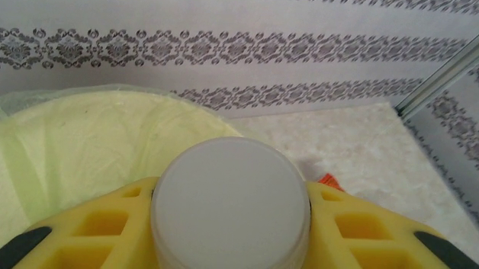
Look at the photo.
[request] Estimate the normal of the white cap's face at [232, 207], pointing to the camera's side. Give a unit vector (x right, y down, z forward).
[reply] x=0.04, y=-0.62, z=-0.78
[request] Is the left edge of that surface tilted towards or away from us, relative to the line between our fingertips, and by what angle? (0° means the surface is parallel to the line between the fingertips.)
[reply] towards by 1°
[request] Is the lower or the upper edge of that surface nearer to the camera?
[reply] lower
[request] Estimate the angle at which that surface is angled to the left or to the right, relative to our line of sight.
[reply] right by 2°
